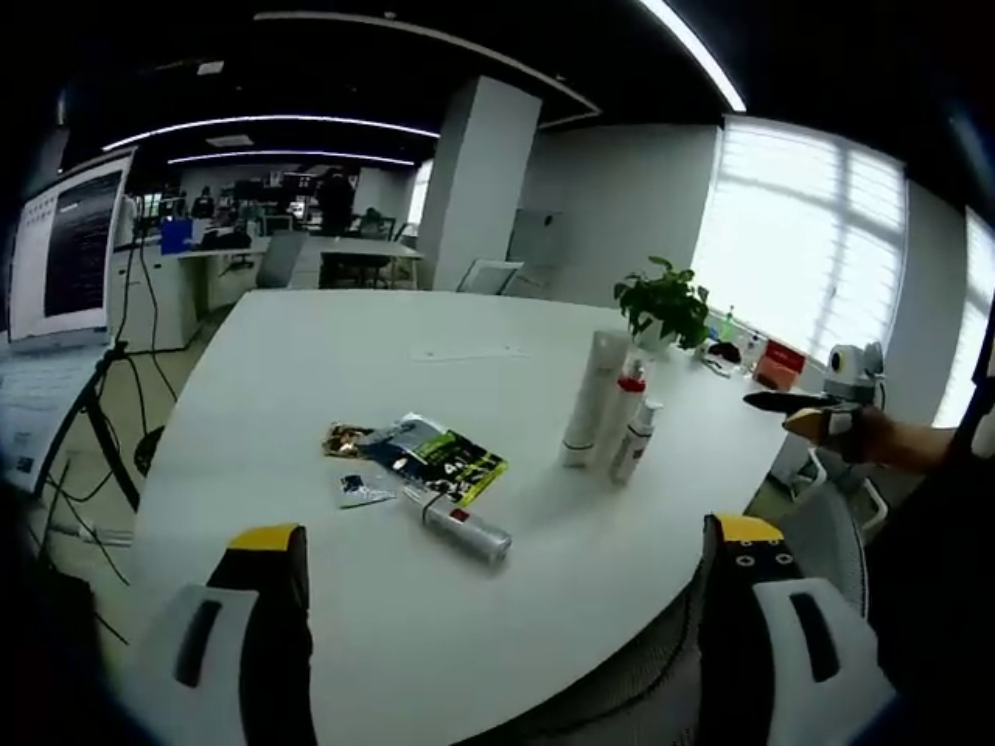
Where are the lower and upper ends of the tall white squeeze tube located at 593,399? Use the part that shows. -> 570,467 and 614,329
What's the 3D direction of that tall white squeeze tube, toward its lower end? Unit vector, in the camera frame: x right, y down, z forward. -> [-0.17, 0.90, 0.39]
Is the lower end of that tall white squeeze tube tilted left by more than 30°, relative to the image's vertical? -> No
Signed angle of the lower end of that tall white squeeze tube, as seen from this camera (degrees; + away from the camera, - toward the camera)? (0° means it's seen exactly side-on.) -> 25
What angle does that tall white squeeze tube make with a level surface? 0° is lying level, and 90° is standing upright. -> 88°
